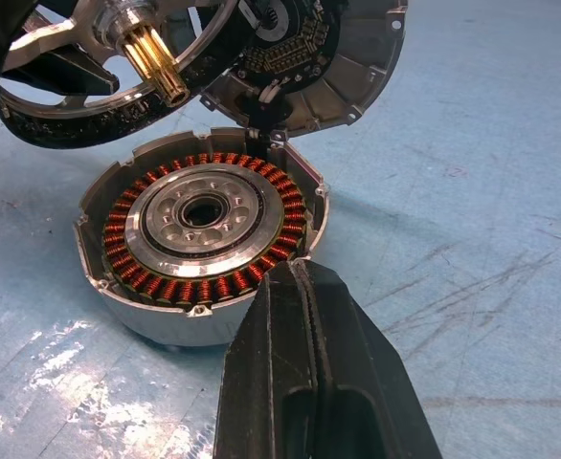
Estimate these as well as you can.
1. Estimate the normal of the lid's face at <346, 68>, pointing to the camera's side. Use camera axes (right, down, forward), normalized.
[-0.47, 0.68, -0.57]
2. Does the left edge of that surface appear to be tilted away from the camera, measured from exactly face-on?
Yes
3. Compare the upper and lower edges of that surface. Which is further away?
Lower
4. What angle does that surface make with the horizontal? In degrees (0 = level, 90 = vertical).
90 degrees
